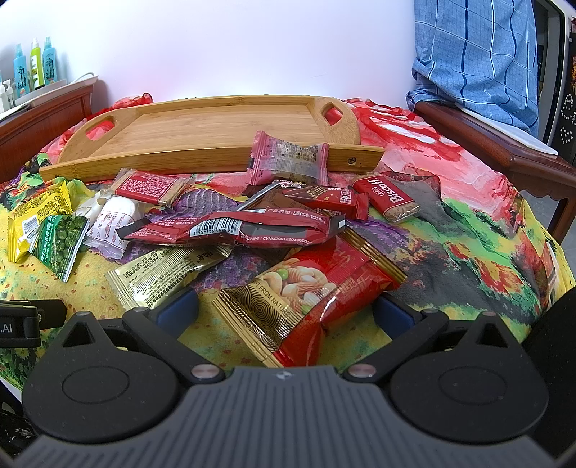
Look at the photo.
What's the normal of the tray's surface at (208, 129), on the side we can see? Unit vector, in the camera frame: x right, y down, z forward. (0.04, -0.77, -0.63)
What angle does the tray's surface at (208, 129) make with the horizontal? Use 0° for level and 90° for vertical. 6 deg
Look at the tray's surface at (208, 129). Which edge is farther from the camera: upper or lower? Upper
